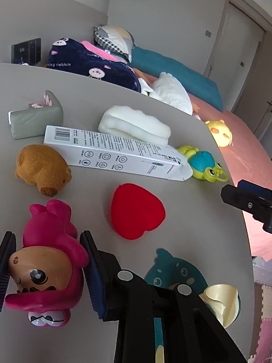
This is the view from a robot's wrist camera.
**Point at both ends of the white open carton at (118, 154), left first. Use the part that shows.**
(43, 143) and (192, 171)

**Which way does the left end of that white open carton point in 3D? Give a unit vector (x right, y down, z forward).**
x=-0.88, y=-0.13, z=-0.46

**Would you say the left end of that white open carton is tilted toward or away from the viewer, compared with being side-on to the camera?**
Toward.

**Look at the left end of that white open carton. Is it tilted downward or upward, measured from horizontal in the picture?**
Up.

